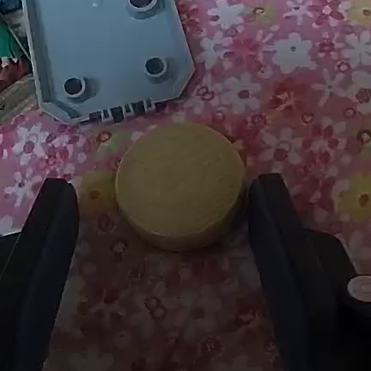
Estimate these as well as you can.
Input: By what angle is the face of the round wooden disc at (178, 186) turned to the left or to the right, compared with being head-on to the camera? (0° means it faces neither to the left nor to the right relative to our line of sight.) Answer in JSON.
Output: {"direction": "left", "degrees": 7}
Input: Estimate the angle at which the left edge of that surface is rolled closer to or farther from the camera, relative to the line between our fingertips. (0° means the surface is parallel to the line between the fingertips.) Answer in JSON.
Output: {"direction": "farther", "degrees": 8}
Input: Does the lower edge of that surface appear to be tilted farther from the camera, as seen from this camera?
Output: No.
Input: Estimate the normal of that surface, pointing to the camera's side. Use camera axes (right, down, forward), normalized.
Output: [-0.10, -0.31, -0.95]
